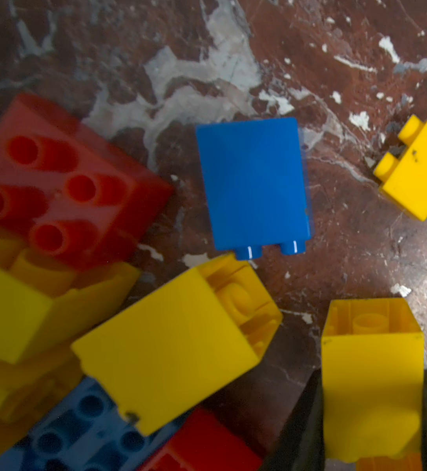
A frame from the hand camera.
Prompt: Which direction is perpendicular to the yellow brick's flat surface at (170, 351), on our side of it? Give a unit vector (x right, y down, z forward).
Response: (-0.41, 0.13, -0.90)

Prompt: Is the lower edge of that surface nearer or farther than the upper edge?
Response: Farther

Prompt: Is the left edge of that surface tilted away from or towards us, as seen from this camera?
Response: Away

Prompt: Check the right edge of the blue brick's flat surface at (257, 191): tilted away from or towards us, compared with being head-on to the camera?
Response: Towards

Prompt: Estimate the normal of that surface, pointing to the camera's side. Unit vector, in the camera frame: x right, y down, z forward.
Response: (-0.42, 0.11, -0.90)

